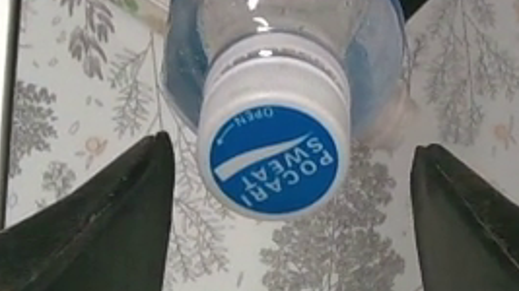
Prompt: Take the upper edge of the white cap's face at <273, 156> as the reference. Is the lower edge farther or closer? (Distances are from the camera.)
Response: farther

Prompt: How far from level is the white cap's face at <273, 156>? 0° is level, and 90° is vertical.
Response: 42°

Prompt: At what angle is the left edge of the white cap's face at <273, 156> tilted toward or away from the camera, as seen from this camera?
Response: away by 4°

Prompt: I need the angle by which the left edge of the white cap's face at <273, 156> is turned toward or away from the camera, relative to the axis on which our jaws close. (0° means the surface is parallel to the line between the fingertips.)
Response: away by 1°

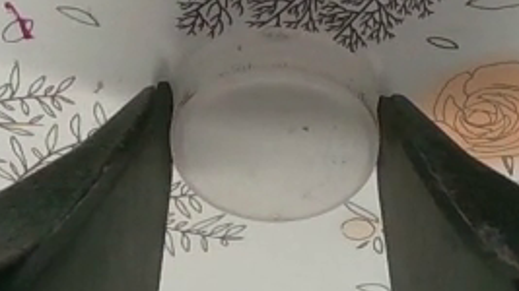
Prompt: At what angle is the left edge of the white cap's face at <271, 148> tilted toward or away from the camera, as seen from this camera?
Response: 0°

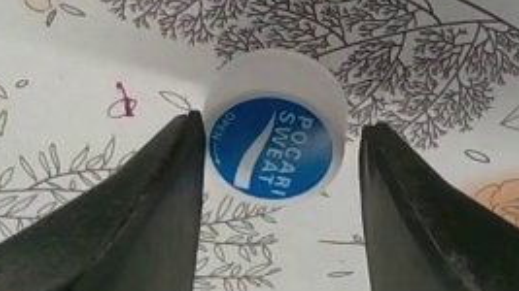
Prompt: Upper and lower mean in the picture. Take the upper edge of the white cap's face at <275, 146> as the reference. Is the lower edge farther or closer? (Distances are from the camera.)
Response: farther

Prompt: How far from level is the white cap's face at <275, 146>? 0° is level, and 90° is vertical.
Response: 11°

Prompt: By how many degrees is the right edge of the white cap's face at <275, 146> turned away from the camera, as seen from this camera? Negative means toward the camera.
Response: -5

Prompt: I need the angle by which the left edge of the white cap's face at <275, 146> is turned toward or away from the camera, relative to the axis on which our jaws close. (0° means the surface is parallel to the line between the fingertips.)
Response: away by 4°

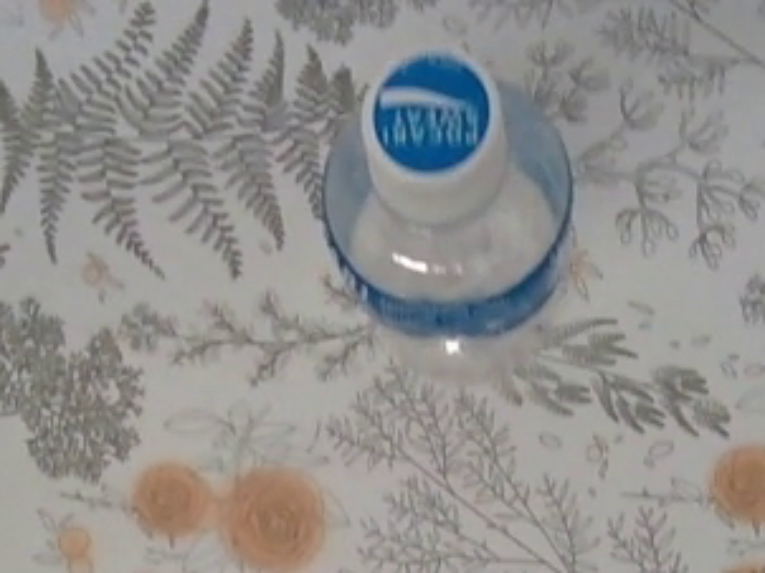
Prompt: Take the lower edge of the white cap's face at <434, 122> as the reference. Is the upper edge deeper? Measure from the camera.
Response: yep

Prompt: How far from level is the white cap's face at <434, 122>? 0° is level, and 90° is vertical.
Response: 1°

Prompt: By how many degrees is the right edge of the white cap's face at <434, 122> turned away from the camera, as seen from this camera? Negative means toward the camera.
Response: -5

